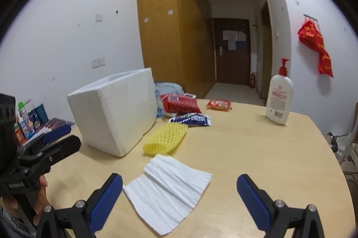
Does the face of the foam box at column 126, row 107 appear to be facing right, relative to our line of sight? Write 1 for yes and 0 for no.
1
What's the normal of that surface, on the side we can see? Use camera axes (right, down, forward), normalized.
x=0.92, y=0.10, z=-0.38
